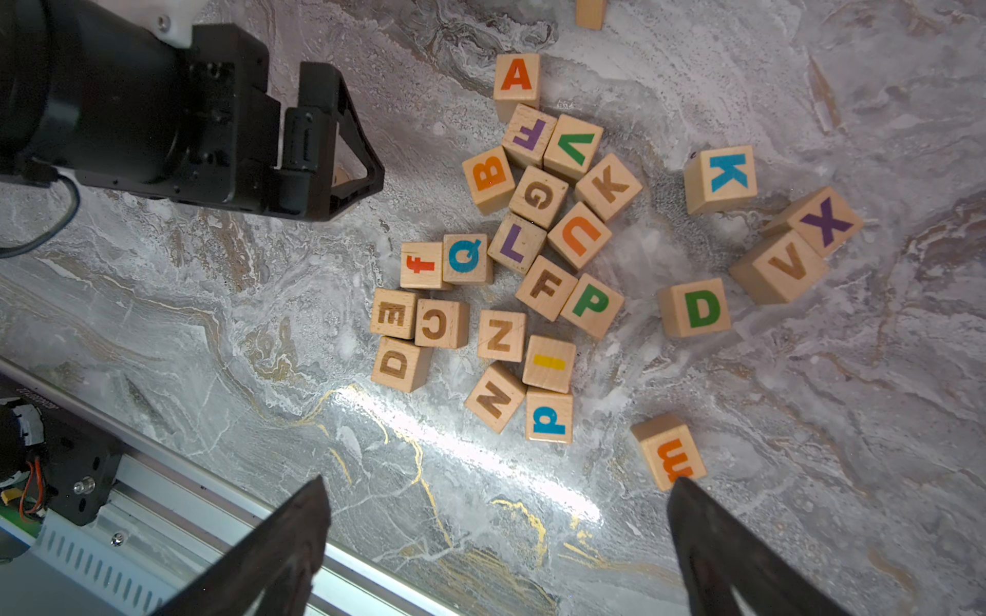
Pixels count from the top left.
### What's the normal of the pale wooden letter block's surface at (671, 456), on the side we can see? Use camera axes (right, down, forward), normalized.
[-0.15, -0.04, -0.99]

